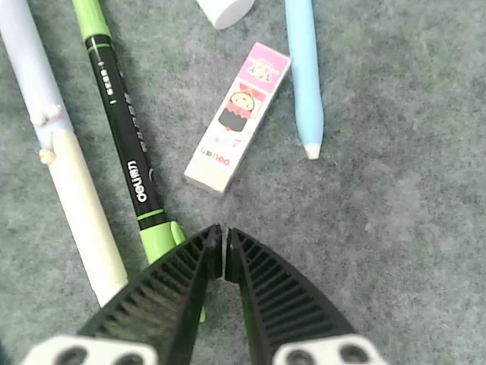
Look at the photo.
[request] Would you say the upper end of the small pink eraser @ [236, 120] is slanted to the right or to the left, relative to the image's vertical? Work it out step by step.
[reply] Ends: upper [276, 49]; lower [200, 186]
Result: To the right.
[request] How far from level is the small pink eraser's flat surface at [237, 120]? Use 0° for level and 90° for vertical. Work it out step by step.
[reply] Normal (right, down, forward): (0.08, -0.13, -0.99)
Up: (0.11, -0.09, -0.99)
Result: 3°.
